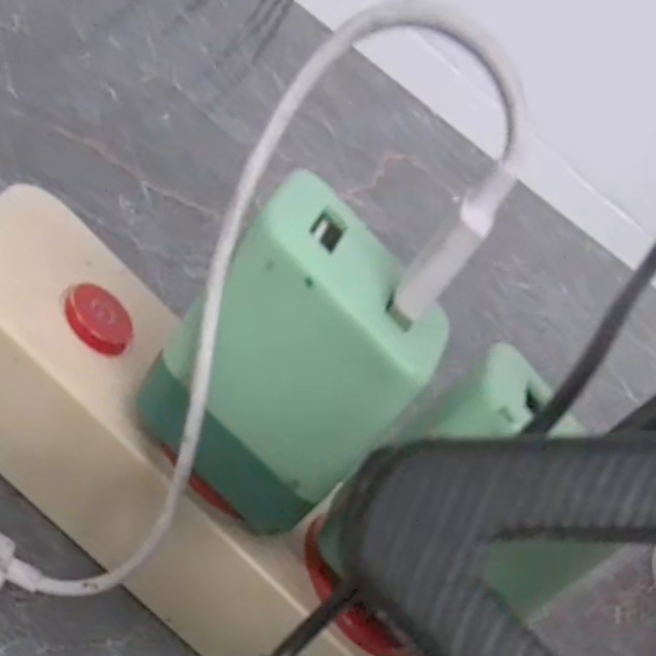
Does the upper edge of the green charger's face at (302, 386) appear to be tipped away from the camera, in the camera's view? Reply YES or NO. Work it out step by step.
Normal (right, down, forward): (-0.20, 0.36, -0.91)
Result: NO
